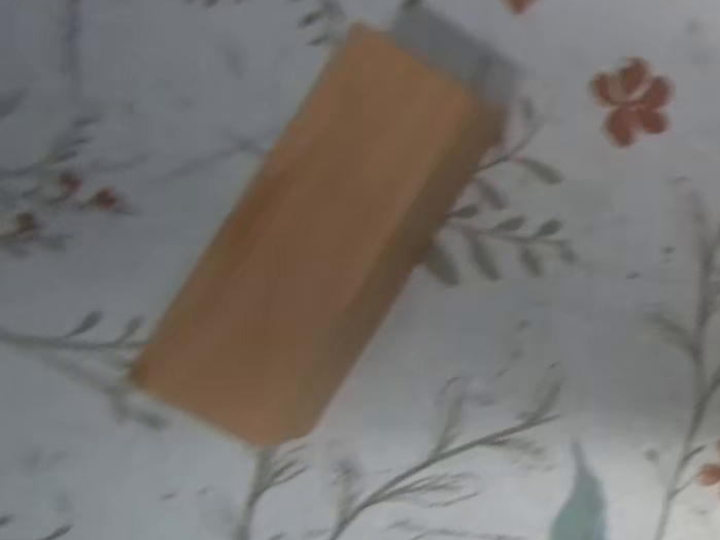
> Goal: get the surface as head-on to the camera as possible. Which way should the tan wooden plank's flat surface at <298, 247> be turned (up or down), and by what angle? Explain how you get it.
Normal (right, down, forward): [-0.53, -0.03, -0.85]
Result: Turn it down by 4 deg
